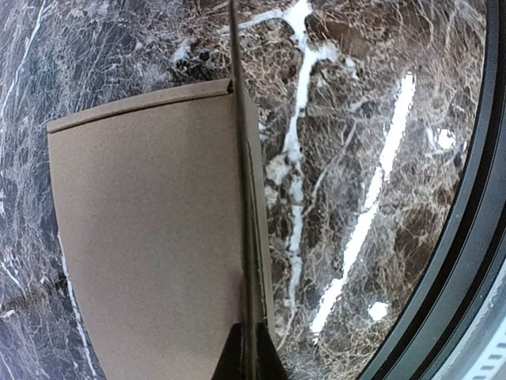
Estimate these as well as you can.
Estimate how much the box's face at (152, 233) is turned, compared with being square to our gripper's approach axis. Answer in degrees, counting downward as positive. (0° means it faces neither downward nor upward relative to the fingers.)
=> -17
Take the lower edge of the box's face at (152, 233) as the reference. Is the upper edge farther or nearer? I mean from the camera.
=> nearer
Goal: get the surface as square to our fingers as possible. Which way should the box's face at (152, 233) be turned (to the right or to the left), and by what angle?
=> turn it to the right by 10°
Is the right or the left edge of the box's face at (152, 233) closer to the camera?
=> the right edge
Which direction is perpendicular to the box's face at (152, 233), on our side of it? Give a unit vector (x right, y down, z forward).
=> x=-0.15, y=0.12, z=-0.98
